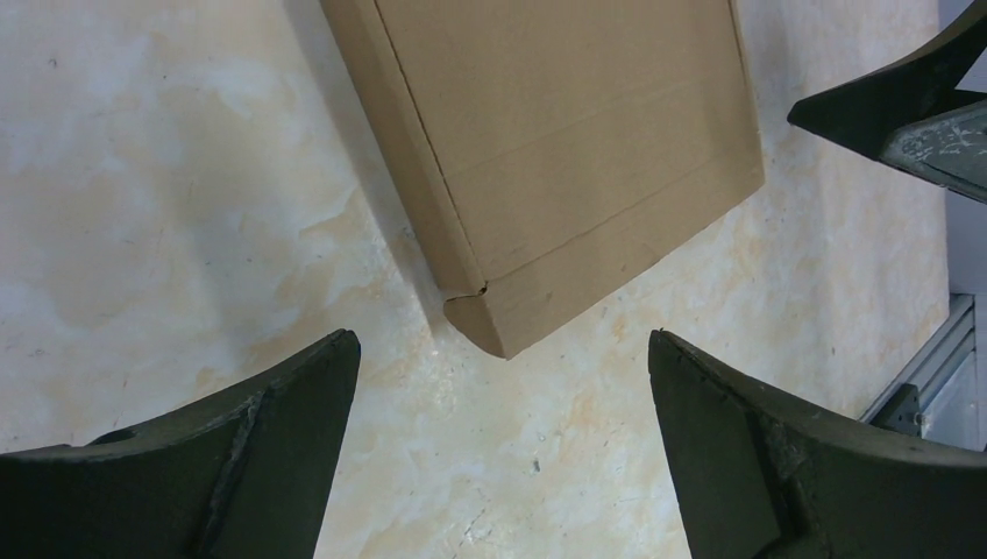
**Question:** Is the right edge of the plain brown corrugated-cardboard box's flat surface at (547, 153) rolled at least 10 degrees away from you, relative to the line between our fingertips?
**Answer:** Yep.

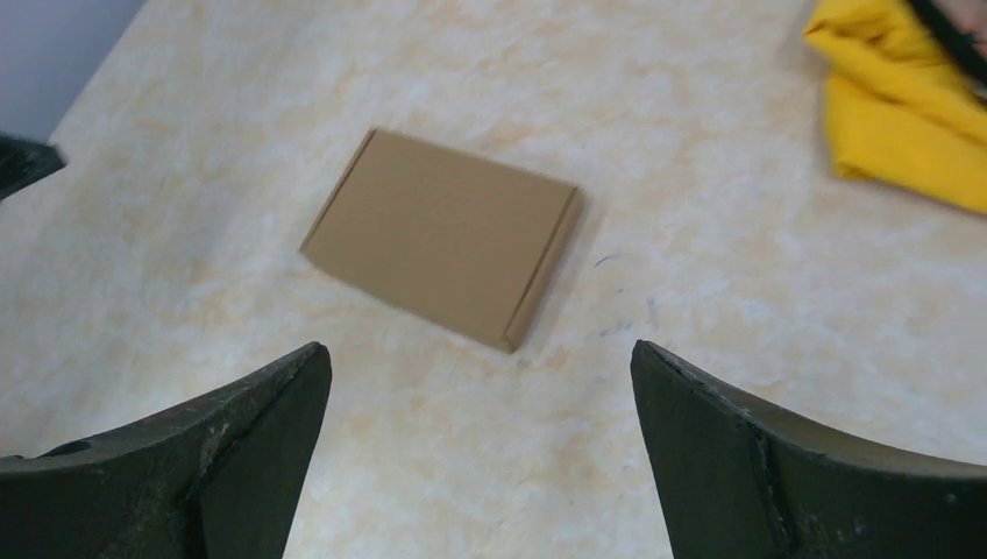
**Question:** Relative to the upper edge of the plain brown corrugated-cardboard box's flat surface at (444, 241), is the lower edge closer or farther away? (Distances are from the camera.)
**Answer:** Closer.

